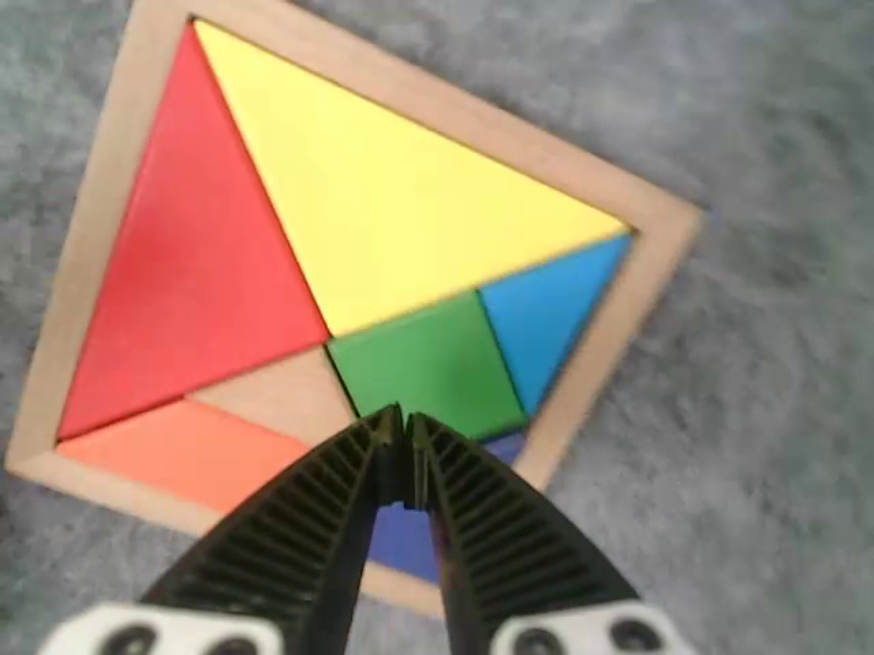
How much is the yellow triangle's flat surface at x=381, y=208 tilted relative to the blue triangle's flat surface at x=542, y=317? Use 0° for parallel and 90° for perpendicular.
1 degree
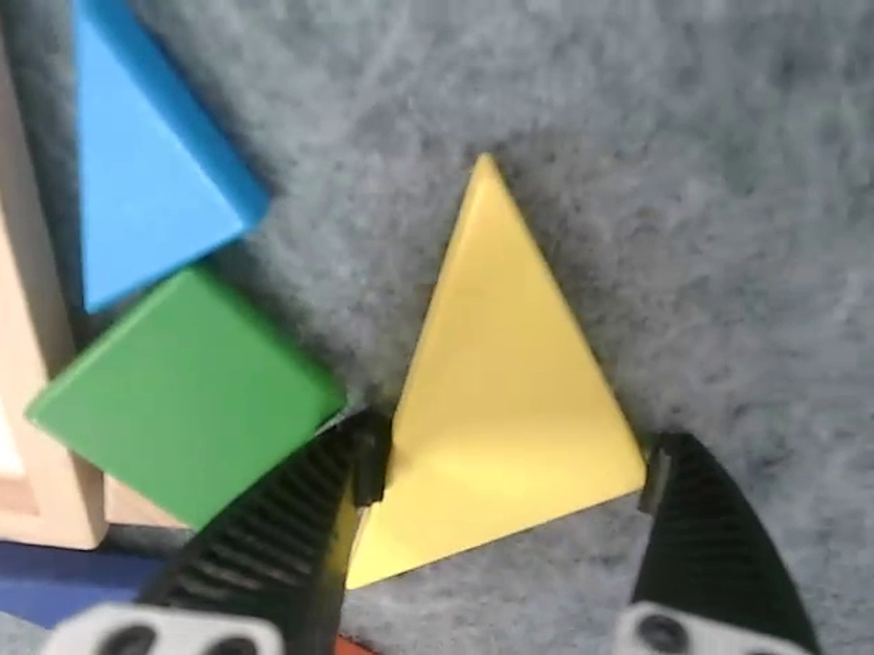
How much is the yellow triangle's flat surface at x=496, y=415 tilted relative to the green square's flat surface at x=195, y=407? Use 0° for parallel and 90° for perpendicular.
14 degrees
